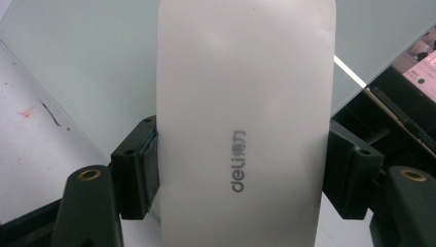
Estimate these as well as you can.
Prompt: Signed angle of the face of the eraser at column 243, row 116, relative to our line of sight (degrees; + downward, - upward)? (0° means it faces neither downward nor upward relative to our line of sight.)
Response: 5

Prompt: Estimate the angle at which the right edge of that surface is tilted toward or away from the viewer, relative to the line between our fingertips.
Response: 4° toward

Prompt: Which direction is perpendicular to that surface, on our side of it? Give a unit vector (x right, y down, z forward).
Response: x=-0.07, y=0.12, z=-0.99

